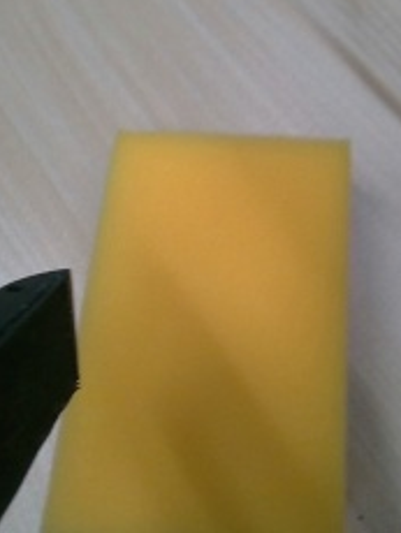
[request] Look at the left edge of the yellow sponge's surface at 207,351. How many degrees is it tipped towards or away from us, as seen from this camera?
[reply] 7° away from us
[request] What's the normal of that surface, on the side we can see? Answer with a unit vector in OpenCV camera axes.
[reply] [-0.14, -0.28, -0.95]
